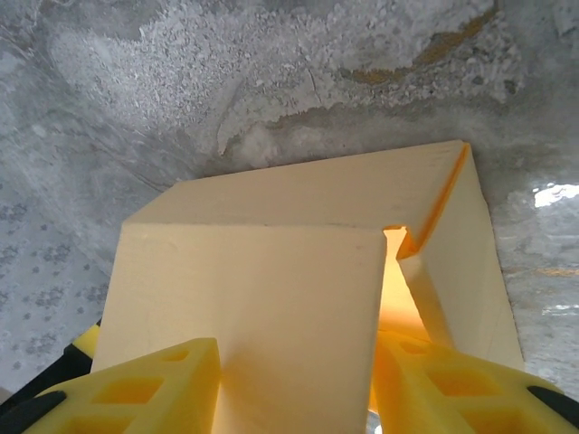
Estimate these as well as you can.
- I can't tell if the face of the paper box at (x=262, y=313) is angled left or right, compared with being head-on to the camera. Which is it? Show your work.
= Normal (right, down, forward): [-0.68, -0.19, -0.71]
Result: left
